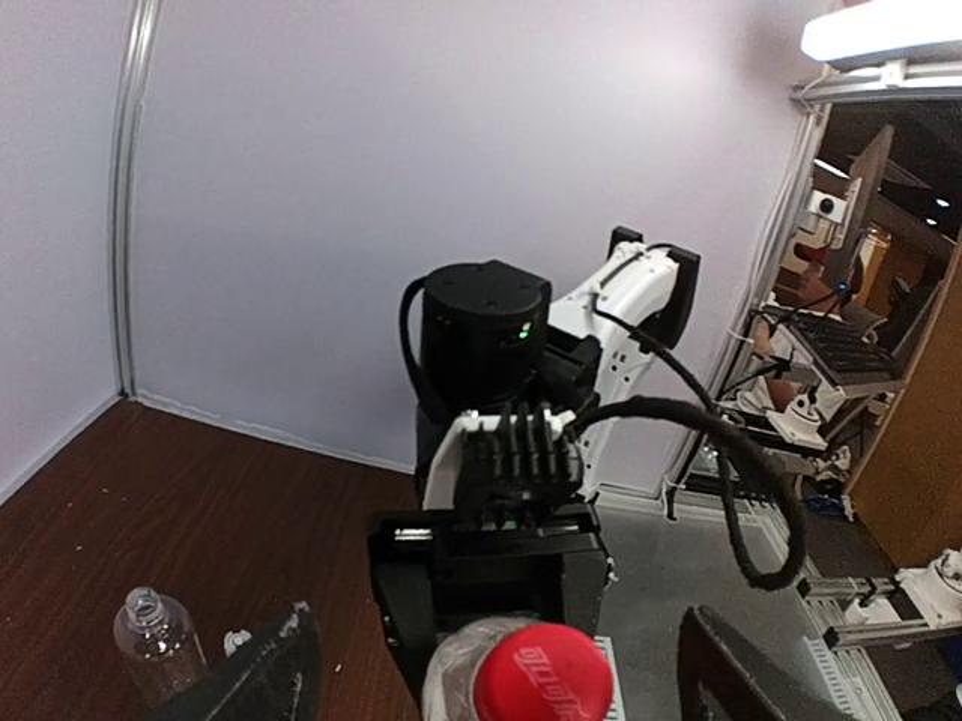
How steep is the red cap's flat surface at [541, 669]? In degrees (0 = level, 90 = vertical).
27 deg
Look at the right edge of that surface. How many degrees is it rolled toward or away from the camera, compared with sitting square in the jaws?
Away from the camera by 2 deg
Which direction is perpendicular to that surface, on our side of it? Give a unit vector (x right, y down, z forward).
[0.02, -0.67, -0.74]
